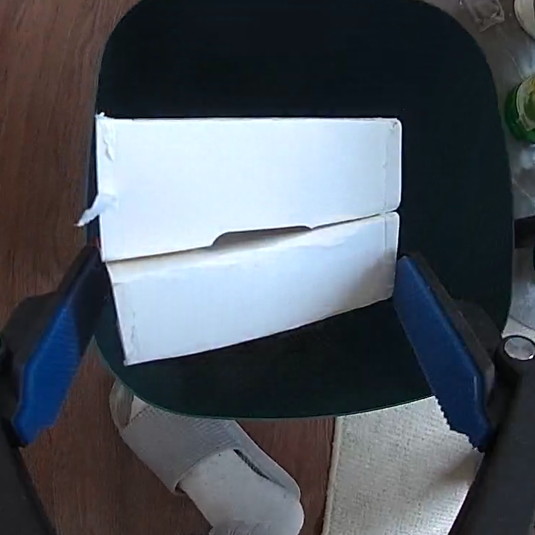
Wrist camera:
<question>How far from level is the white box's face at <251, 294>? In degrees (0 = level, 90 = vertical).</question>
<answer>22°</answer>
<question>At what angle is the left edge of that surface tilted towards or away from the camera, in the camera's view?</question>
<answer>23° towards</answer>
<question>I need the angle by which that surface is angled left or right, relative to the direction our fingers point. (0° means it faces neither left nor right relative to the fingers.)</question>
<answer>21° right</answer>
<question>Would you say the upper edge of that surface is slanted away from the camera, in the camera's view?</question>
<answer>No</answer>
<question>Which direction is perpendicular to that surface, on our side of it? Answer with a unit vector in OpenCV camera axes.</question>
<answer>(0.40, 0.30, -0.87)</answer>
